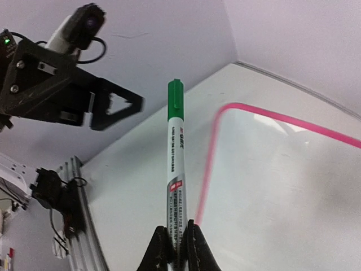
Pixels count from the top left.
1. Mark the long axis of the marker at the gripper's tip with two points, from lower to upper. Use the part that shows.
<178, 270> and <175, 79>
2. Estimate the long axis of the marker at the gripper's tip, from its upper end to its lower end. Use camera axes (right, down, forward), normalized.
[0.02, 0.82, -0.58]
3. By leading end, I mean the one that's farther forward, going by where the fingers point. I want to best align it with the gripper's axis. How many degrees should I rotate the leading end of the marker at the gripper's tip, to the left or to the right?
0 degrees
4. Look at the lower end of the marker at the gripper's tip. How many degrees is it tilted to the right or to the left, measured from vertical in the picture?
Right by 1 degree
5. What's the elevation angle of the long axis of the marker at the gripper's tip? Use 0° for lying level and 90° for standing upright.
9 degrees
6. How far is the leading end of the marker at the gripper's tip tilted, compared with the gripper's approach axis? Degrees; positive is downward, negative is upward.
-28
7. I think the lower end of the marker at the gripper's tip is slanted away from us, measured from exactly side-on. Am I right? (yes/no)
No
